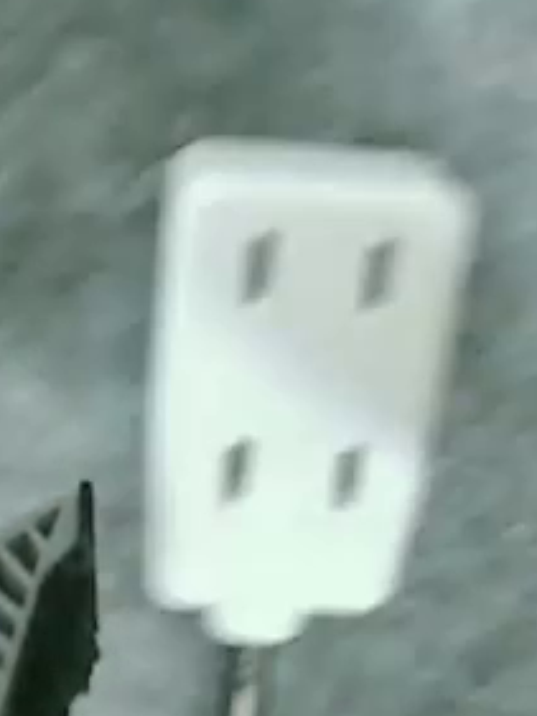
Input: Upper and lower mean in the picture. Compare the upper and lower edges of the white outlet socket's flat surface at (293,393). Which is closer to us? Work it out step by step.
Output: Normal (right, down, forward): (0.07, 0.40, -0.91)
Result: The upper edge.
